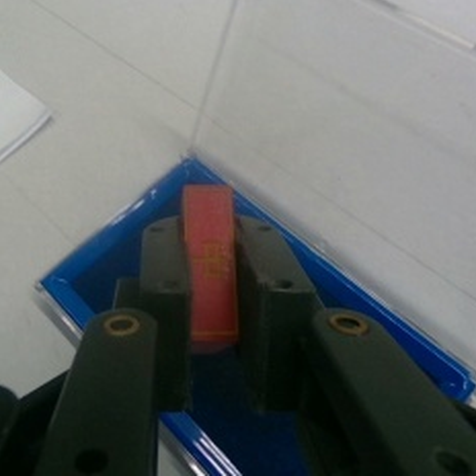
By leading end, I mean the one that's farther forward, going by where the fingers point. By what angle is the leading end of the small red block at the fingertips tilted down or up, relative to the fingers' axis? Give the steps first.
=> Ends: upper (208, 184); lower (216, 351)
Axis, lower to upper (right, down, forward): x=-0.07, y=-0.92, z=0.40
Fingers: x=-0.15, y=-0.33, z=0.93
Result: up by 47 deg
